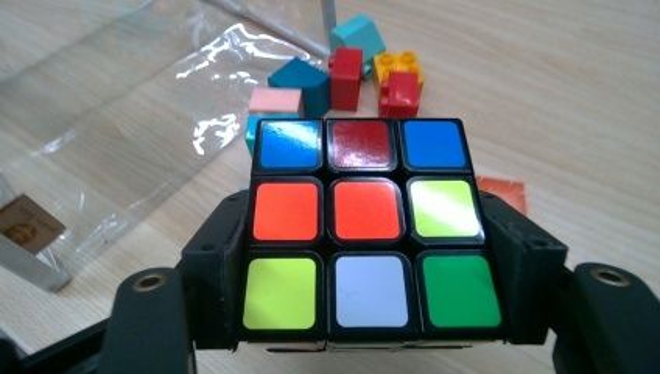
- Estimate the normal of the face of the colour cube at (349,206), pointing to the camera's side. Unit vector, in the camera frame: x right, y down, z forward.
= x=-0.01, y=-0.48, z=-0.88
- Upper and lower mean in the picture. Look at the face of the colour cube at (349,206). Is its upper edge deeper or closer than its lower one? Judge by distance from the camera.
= Deeper.
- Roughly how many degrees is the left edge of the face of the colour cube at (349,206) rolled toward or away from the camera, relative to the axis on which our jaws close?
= 1 degree away from the camera.
